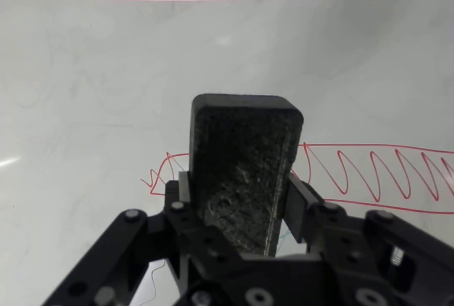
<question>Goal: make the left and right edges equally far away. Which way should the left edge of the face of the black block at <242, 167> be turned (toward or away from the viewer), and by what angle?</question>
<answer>turn it away from the viewer by 11 deg</answer>
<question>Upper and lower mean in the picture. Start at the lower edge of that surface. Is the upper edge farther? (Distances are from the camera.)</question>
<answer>no</answer>
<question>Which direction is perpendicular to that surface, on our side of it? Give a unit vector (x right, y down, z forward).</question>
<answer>[0.13, 0.33, -0.93]</answer>
